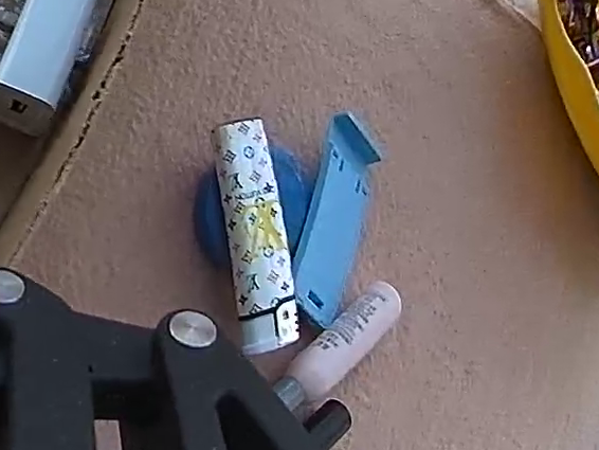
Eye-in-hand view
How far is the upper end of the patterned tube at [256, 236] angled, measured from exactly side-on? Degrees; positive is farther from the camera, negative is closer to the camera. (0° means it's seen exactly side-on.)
5

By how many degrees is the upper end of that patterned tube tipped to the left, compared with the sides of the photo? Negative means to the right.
9

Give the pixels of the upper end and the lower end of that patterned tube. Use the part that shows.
[233, 121] and [270, 353]

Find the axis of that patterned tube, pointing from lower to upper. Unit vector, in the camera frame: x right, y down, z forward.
(-0.25, -0.96, 0.08)

